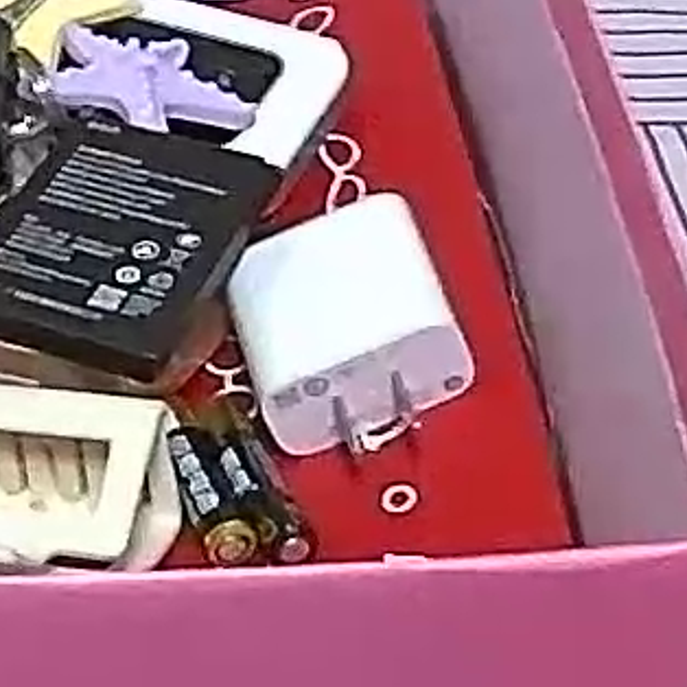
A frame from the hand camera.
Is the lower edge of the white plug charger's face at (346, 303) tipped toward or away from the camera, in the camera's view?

toward

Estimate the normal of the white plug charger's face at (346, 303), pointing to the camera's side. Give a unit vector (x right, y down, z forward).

(-0.26, -0.59, -0.76)

